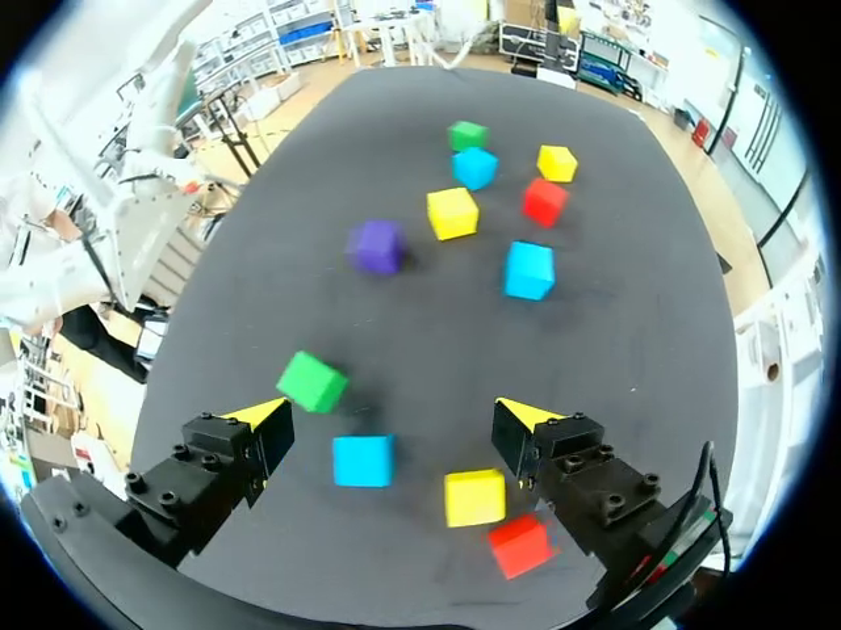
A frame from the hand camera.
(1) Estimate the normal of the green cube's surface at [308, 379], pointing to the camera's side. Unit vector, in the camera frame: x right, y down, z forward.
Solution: x=-0.06, y=-0.36, z=-0.93
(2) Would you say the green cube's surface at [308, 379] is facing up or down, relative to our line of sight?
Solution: up
